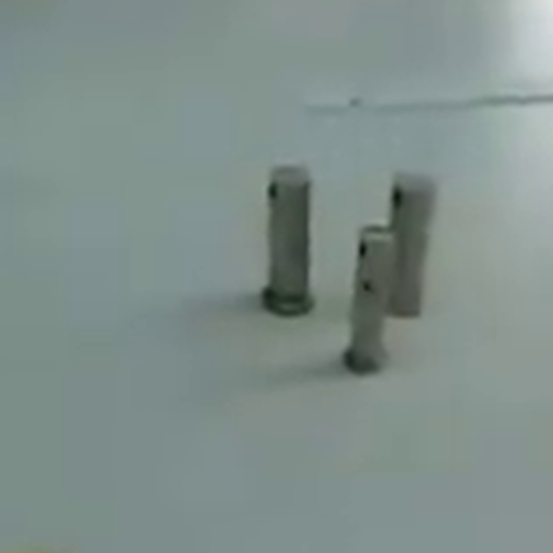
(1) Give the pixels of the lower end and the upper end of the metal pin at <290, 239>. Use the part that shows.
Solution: <290, 313> and <291, 166>
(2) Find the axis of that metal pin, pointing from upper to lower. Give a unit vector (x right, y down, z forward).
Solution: x=0.01, y=0.85, z=0.52
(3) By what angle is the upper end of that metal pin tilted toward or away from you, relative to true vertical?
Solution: 3° away from me
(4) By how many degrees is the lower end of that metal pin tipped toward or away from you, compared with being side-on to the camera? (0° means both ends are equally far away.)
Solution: 29° away from me
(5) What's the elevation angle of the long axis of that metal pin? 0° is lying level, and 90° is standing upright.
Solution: 87°
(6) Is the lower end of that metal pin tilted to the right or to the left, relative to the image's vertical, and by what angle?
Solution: 0°
